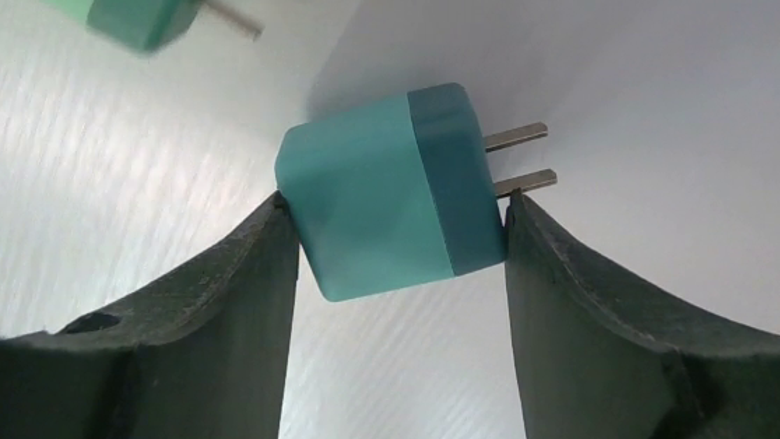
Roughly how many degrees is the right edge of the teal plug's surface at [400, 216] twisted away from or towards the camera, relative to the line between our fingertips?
1 degree towards
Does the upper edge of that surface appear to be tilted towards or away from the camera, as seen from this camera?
towards
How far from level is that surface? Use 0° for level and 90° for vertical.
5 degrees
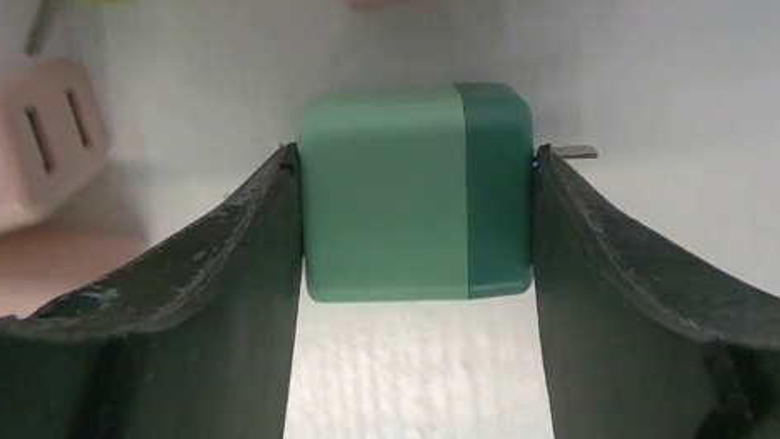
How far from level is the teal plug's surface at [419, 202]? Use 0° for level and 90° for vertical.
2 degrees
